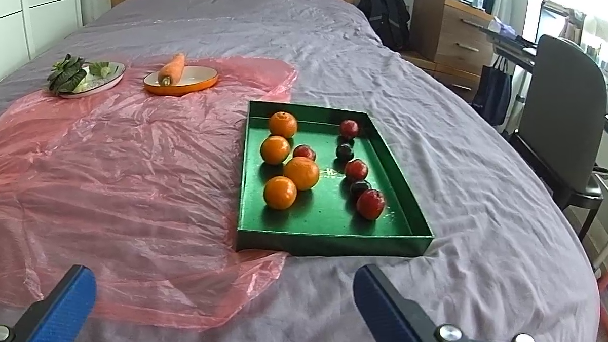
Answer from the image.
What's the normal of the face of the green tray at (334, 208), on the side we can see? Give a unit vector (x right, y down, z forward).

x=0.17, y=-0.80, z=-0.58

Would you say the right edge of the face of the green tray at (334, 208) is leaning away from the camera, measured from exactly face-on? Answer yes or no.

Yes

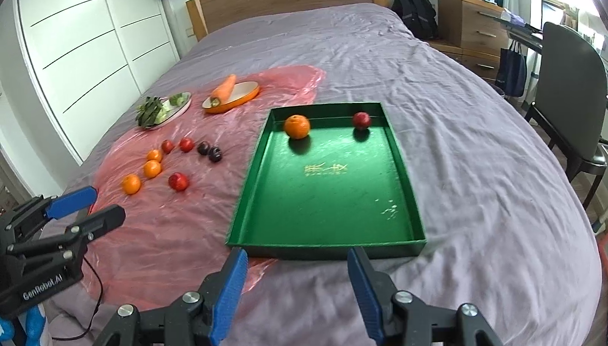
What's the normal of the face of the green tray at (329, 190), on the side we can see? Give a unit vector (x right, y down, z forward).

x=-0.13, y=-0.71, z=-0.69

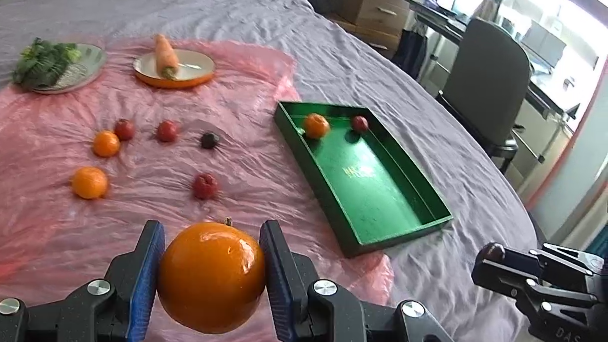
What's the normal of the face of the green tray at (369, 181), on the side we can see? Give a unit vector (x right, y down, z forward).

x=0.34, y=-0.70, z=-0.63

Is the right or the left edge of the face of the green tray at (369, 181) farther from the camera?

Right

